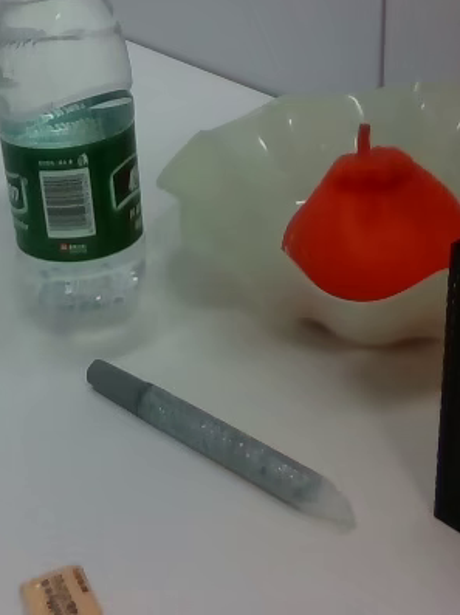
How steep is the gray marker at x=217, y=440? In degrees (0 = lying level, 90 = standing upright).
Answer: 0°
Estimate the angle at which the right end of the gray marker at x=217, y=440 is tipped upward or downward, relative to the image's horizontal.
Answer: downward by 29°
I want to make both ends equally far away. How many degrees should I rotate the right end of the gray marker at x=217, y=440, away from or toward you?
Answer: turn it away from me by 31°
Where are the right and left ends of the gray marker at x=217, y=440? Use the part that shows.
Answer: x=357, y=517 and x=88, y=369
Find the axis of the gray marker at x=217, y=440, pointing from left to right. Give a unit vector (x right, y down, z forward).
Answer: x=0.78, y=0.33, z=-0.54
